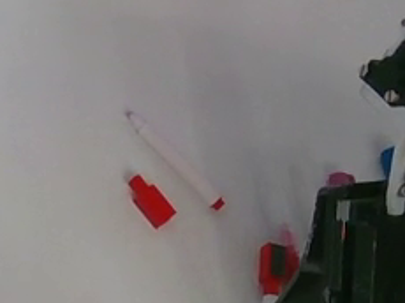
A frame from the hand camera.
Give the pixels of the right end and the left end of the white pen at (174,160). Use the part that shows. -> (223,208) and (126,113)
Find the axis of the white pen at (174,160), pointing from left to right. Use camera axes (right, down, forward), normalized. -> x=0.71, y=0.70, z=-0.05
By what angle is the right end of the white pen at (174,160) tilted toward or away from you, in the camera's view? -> toward by 4°
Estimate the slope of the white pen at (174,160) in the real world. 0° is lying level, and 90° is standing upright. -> 1°
